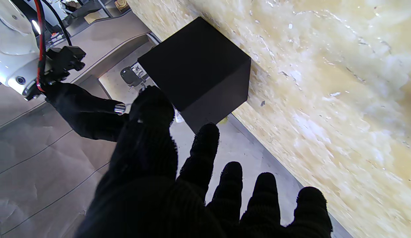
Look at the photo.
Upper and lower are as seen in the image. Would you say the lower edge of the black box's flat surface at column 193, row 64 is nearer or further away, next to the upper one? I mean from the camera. Nearer.
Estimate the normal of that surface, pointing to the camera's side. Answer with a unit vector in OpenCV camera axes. (-0.15, -0.38, -0.91)
